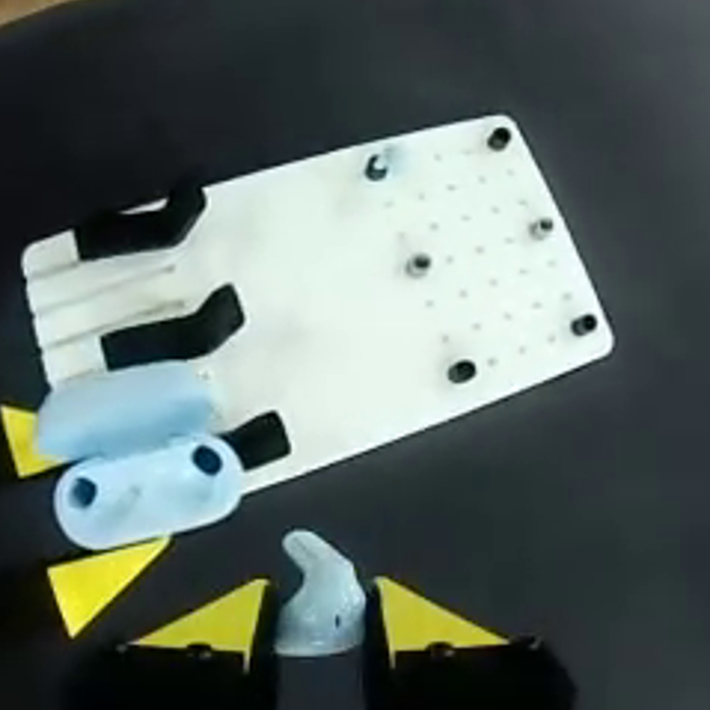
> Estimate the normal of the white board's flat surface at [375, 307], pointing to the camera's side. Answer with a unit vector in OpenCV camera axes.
x=0.16, y=-0.21, z=-0.96
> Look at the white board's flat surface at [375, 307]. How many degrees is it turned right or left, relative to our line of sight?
Right by 12 degrees
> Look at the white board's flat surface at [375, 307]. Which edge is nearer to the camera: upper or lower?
Lower
